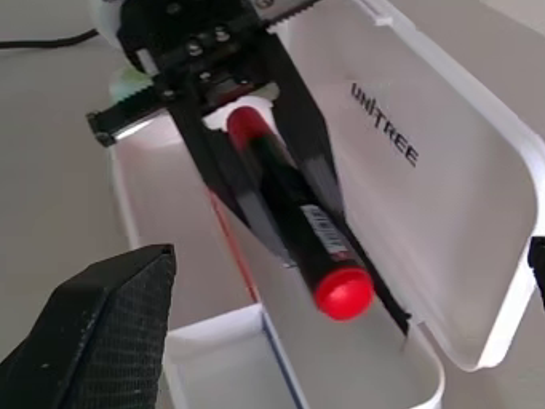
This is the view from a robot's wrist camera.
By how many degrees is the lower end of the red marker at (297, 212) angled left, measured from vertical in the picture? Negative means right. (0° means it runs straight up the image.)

-30

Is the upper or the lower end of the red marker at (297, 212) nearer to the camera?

lower

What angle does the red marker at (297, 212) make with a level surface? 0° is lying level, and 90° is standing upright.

10°

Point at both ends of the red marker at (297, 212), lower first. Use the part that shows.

(358, 316) and (237, 109)

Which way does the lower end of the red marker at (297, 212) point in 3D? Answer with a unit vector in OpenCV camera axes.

x=0.40, y=0.72, z=-0.57

